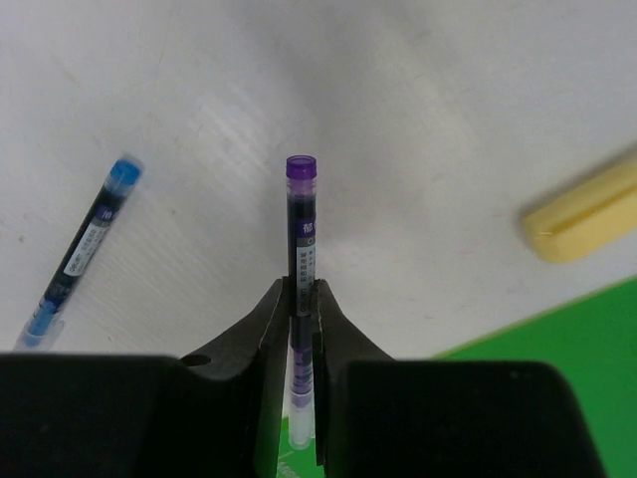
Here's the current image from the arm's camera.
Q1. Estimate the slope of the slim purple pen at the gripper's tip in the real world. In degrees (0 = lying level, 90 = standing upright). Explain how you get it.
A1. Ends: upper (300, 155); lower (302, 448)
Axis, lower to upper (right, down, forward): [0.01, -0.90, -0.44]
Up: [-0.03, 0.46, -0.89]
Result: 1 degree

